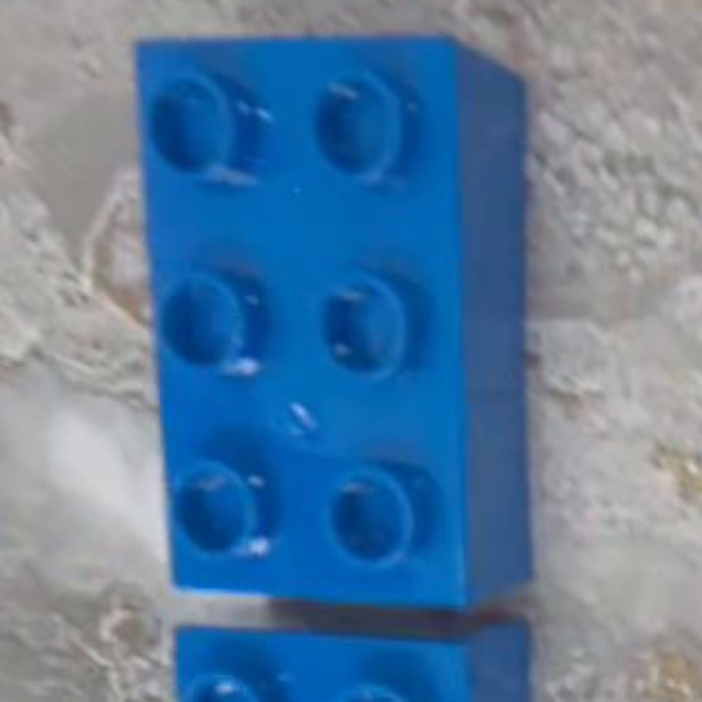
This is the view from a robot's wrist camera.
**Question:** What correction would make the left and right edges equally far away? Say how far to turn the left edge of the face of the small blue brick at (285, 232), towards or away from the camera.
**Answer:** Turn it towards the camera by 25°.

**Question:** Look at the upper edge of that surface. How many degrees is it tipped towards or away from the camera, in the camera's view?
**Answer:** Away by 4°.

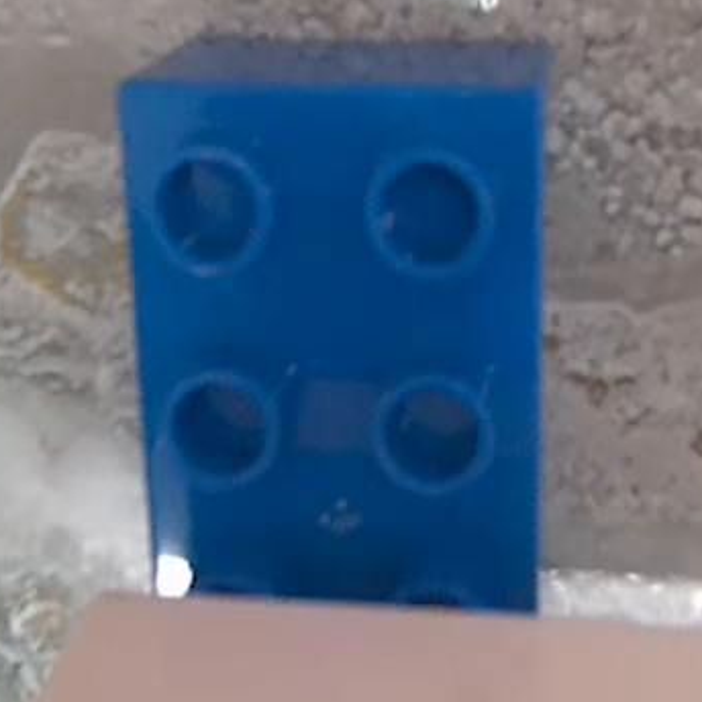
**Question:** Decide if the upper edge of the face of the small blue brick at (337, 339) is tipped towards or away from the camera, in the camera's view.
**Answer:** Towards.

